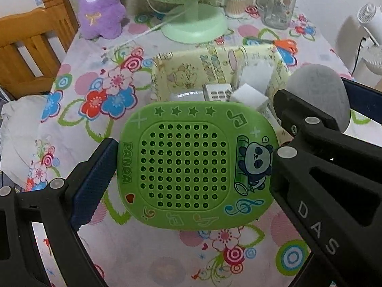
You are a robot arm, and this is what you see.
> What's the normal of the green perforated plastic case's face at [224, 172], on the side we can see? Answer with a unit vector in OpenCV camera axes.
[-0.04, -0.09, -1.00]
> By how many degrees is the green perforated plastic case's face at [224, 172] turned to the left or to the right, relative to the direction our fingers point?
2 deg to the left.
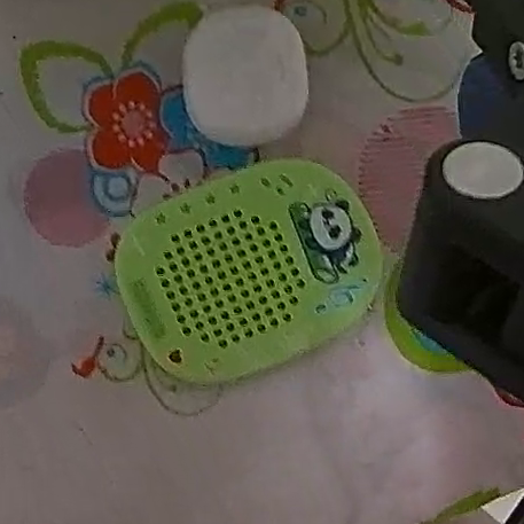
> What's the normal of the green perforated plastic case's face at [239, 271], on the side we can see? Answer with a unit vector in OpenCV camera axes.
[0.10, -0.02, -0.99]
